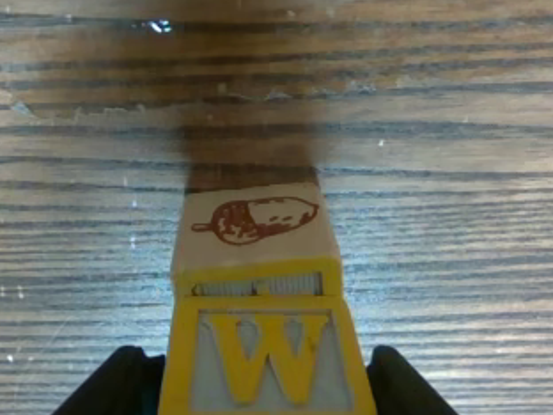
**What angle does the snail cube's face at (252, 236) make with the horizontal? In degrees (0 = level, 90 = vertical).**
82°.

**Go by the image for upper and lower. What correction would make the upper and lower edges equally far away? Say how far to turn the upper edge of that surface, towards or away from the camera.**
Turn it 52° towards the camera.

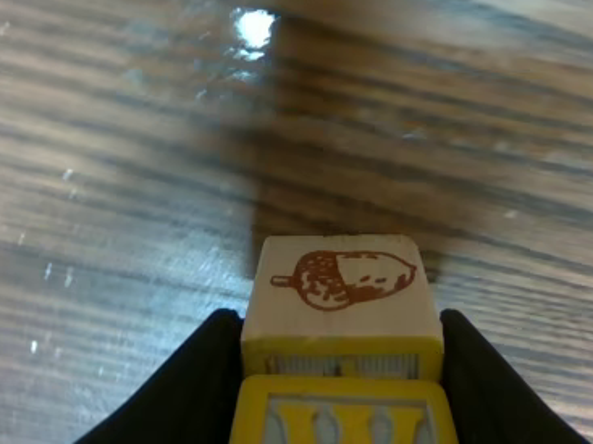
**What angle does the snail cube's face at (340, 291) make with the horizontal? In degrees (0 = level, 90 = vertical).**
88°.

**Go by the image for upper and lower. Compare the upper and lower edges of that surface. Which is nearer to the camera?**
The lower edge.

